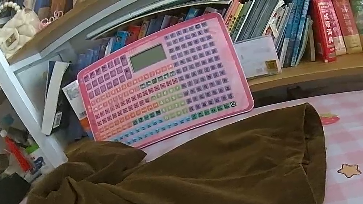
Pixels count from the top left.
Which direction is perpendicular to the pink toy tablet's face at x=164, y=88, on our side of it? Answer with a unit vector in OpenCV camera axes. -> (-0.24, -0.14, -0.96)
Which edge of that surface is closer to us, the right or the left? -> right
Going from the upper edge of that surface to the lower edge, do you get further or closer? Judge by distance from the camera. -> closer
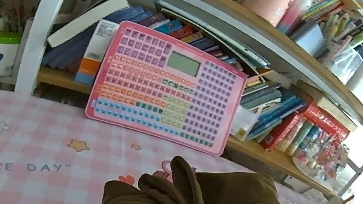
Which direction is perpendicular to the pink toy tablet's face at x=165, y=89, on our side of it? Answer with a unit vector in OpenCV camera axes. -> (0.40, -0.07, -0.92)
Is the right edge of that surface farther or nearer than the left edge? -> farther
